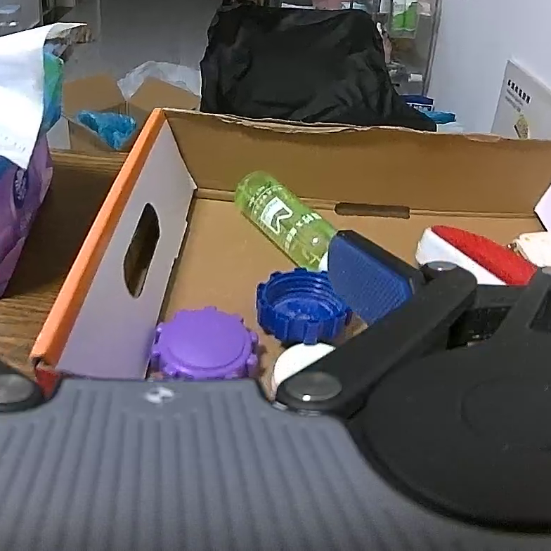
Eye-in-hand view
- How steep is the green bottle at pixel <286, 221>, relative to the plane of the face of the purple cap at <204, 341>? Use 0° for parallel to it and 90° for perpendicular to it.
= 5 deg
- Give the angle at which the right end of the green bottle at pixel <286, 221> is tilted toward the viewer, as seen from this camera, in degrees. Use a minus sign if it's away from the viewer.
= 36
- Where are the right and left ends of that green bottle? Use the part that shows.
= <331, 263> and <242, 178>
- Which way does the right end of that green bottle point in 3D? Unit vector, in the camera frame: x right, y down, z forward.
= [0.57, 0.63, -0.53]
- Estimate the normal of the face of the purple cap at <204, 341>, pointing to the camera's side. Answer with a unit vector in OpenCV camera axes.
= [0.05, -0.74, -0.67]
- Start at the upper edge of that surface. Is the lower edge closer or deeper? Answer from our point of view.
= closer
